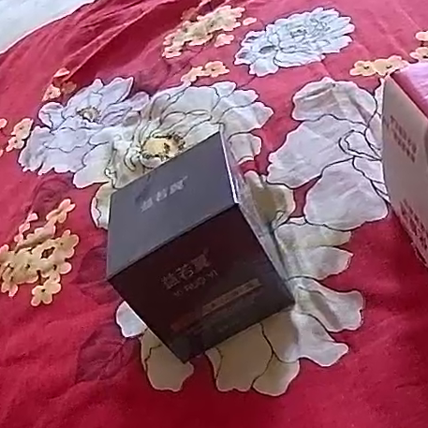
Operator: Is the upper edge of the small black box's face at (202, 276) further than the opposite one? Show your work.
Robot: Normal (right, down, forward): [0.11, 0.53, -0.84]
Result: No
